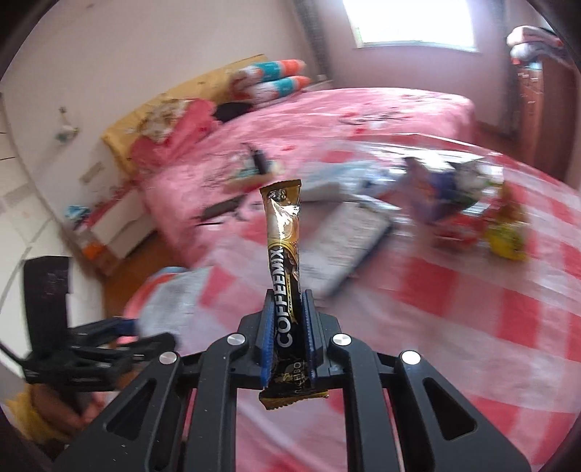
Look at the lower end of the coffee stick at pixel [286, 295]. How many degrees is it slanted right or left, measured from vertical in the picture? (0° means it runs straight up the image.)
right by 3 degrees

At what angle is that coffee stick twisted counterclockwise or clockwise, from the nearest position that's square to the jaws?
counterclockwise by 4 degrees

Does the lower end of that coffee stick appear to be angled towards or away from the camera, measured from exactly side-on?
towards the camera

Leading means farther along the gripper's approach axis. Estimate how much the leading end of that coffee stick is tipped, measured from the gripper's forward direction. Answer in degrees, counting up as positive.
48

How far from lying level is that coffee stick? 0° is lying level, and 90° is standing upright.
18 degrees

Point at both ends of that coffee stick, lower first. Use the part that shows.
[292, 408] and [281, 179]

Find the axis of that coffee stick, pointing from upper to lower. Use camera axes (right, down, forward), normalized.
(0.05, 0.88, -0.48)

